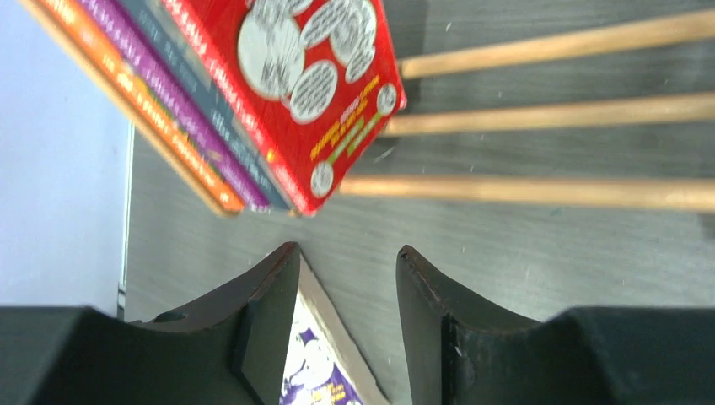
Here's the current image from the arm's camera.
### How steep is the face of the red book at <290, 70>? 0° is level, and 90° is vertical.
81 degrees

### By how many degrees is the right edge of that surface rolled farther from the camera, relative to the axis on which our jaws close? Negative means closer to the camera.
49

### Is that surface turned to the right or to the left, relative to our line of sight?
to the right

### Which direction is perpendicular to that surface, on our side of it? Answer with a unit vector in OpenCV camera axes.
(0.76, 0.26, -0.59)

